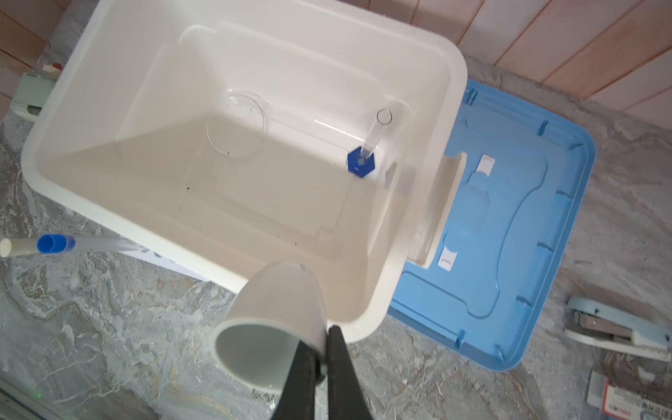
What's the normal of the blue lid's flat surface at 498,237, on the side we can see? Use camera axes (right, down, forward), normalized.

x=-0.01, y=-0.11, z=-0.99

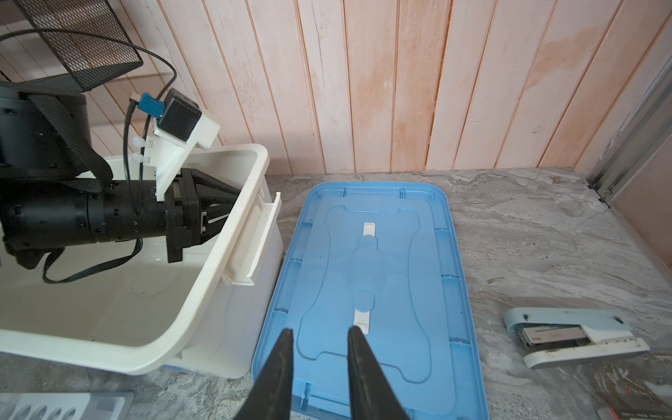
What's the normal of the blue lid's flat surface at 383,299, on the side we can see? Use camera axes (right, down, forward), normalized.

x=-0.13, y=-0.68, z=-0.72

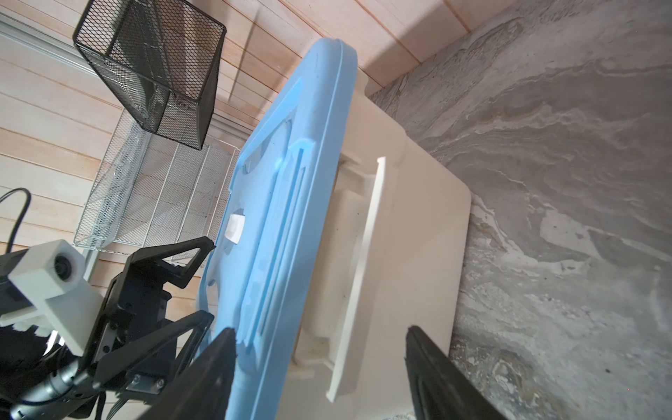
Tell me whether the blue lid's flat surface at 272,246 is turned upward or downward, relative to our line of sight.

Upward

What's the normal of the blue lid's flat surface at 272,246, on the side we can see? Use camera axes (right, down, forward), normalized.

x=-0.80, y=-0.29, z=-0.52

